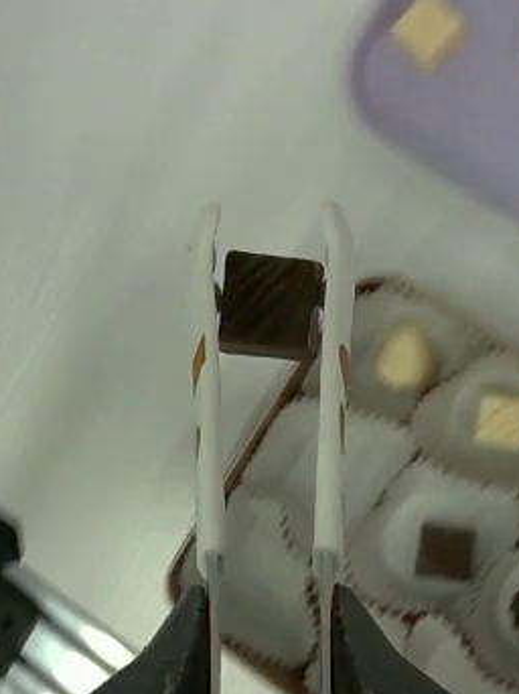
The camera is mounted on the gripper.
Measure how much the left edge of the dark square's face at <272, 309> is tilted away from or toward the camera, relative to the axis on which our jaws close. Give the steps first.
Normal (right, down, forward): x=0.02, y=-0.32, z=-0.95
Line between the fingertips: x=1.00, y=-0.01, z=-0.02
Result: Toward the camera by 3 degrees.
